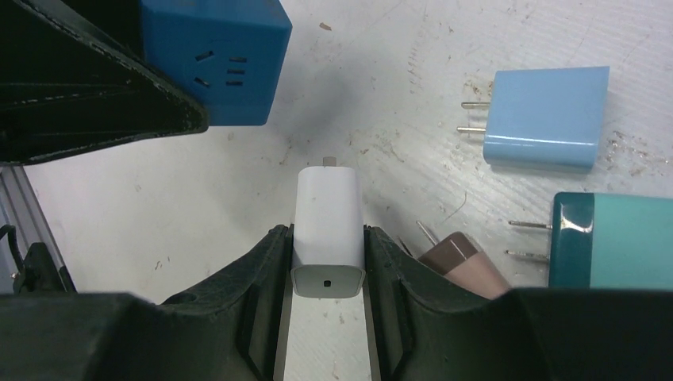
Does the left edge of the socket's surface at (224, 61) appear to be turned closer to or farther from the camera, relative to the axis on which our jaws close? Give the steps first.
Normal (right, down, forward): (0.38, 0.74, -0.56)
Line between the fingertips: (1.00, 0.00, 0.01)
Result: closer
